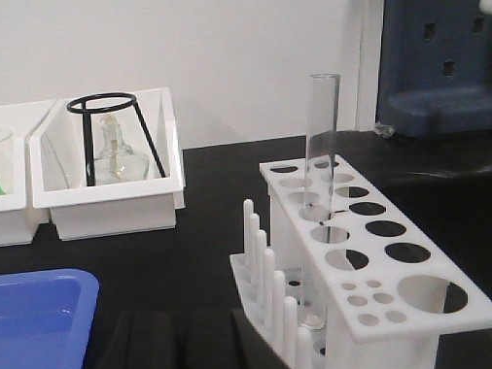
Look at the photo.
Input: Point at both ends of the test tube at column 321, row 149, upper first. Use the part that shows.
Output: column 326, row 74 and column 316, row 221
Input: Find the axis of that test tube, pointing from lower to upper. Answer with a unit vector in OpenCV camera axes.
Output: x=-0.02, y=-0.91, z=-0.41
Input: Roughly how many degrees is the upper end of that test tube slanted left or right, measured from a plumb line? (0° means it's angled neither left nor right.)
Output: 2 degrees right
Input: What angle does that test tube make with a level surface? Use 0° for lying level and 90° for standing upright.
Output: 87 degrees
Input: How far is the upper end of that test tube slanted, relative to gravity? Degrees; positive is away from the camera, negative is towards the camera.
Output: -1
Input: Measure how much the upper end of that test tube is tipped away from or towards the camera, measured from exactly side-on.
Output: 21 degrees towards the camera
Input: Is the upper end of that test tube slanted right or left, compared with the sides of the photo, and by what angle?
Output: 4 degrees right
